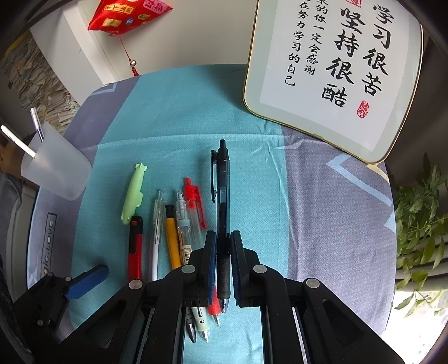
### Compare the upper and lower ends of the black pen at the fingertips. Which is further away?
Upper.

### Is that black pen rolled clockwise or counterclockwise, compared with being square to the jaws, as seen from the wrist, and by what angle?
CCW by 2 degrees.

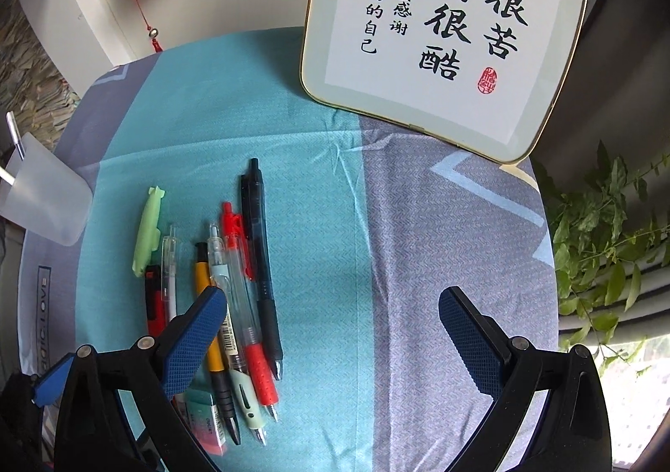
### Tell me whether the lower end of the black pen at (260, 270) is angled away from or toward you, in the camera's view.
Toward.

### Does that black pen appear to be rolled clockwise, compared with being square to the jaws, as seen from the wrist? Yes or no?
No.

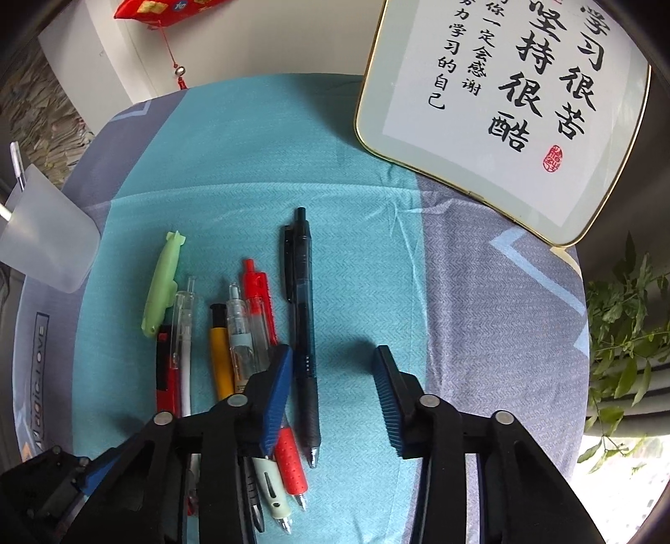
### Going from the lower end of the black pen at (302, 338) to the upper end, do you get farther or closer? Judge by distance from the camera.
Farther.

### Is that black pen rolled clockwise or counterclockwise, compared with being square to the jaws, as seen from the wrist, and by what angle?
CCW by 7 degrees.

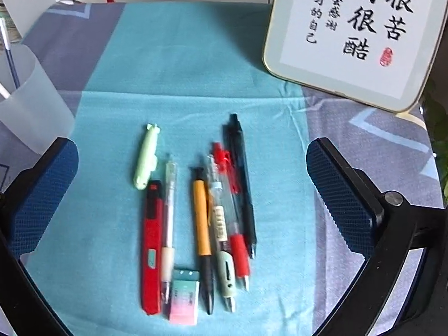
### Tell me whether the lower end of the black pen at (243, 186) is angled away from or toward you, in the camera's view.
Toward.

